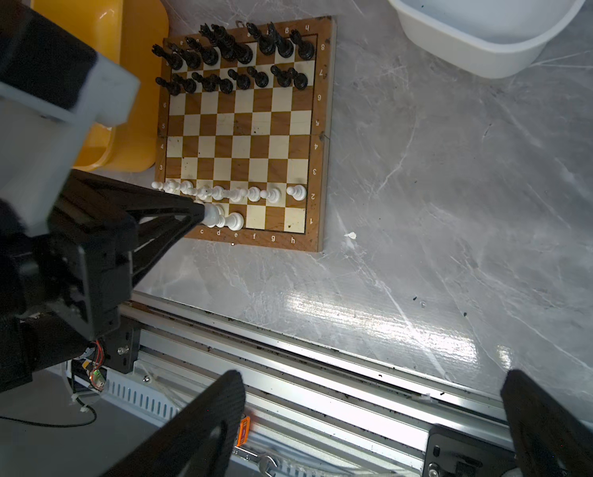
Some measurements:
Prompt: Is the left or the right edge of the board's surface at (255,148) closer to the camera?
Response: right

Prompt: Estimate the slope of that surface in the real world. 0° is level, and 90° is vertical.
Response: 0°

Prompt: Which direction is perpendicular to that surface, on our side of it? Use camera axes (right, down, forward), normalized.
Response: [-0.51, 0.03, -0.86]

